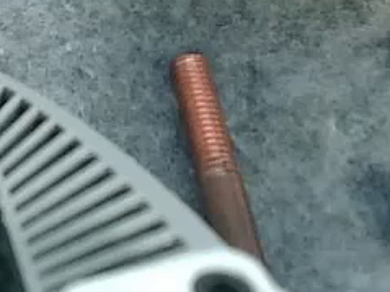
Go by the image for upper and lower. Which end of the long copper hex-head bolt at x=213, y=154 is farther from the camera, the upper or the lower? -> upper
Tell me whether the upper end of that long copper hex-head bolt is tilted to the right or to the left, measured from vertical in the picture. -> left
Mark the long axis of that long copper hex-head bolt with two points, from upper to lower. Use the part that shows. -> x=184, y=54 and x=244, y=263
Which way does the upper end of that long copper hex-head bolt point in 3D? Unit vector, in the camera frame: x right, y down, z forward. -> [-0.22, -0.94, 0.27]
